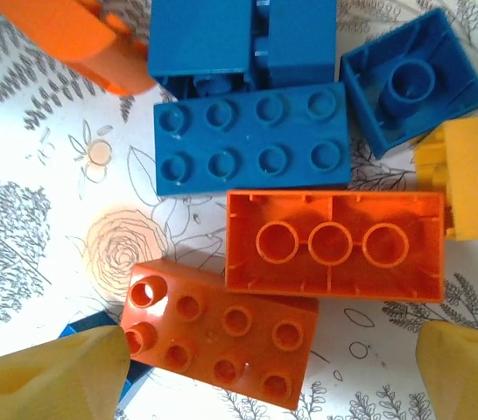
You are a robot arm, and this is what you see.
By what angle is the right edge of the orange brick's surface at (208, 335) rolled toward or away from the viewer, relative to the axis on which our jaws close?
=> toward the viewer by 10°
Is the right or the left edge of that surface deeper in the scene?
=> the left edge
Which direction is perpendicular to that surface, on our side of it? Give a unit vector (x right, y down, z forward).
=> [-0.25, -0.05, -0.97]
